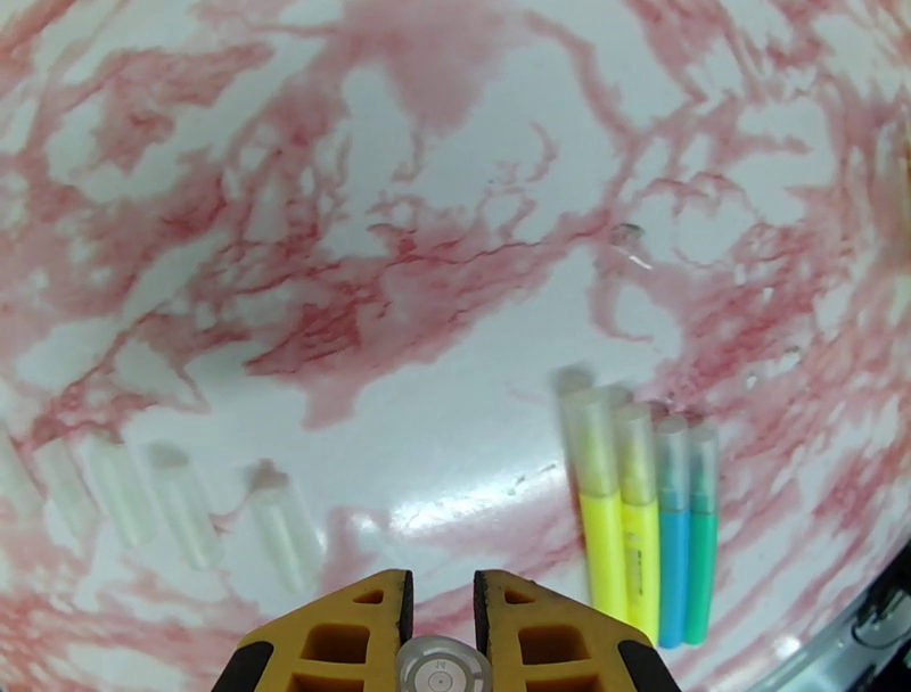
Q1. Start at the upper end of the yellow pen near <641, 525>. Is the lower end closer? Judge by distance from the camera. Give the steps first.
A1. Ends: lower <642, 644>; upper <631, 403>
Axis, upper to lower (right, down, forward): x=0.25, y=0.94, z=0.25
Result: Nope

